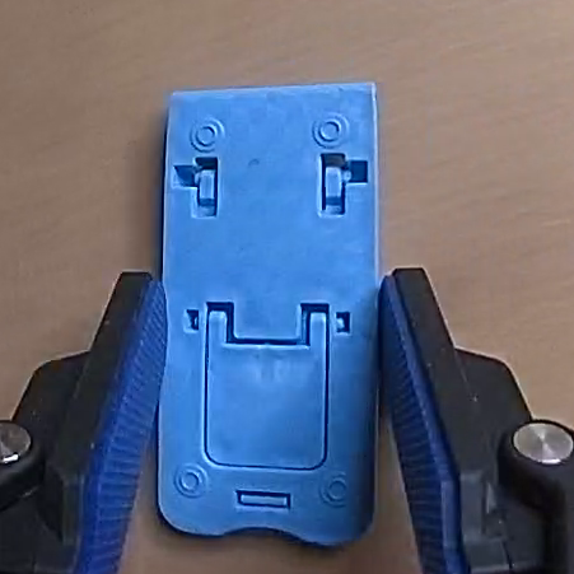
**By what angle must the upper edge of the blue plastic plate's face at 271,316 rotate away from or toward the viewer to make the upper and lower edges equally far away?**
0 deg

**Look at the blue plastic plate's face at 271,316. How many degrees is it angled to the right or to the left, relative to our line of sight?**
10 deg to the left

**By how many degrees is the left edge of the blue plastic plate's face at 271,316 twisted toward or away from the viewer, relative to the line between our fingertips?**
10 deg away from the viewer

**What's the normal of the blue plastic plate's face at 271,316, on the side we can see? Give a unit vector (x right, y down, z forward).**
x=-0.15, y=-0.04, z=-0.99

